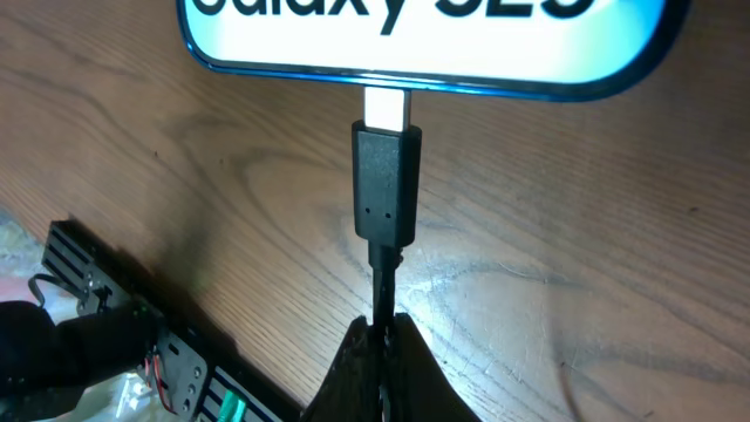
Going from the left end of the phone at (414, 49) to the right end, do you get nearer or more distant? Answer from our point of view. nearer
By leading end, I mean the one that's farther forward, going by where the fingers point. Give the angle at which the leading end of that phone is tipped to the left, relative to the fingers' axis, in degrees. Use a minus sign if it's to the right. 67
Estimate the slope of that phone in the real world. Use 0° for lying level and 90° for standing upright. 5°
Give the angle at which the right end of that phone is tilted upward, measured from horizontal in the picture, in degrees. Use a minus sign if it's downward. -2
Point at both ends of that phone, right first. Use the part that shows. (670, 61) and (182, 40)
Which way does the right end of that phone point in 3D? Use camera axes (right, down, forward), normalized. x=0.92, y=0.19, z=-0.34
